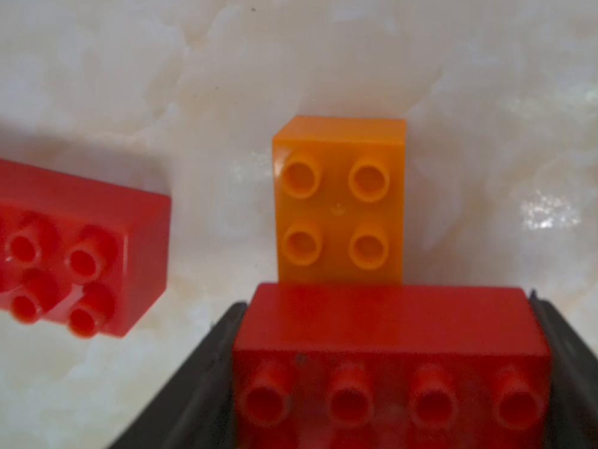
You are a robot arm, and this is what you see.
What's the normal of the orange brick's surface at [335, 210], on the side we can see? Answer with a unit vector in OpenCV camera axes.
(-0.19, 0.40, -0.90)

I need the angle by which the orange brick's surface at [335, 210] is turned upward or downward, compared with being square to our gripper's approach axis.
Up by 18°.

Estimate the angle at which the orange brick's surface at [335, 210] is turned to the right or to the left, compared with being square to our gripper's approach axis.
Right by 2°.

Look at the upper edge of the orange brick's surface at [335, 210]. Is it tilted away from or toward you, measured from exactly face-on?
Toward.

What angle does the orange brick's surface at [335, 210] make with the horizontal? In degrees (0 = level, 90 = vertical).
6°.

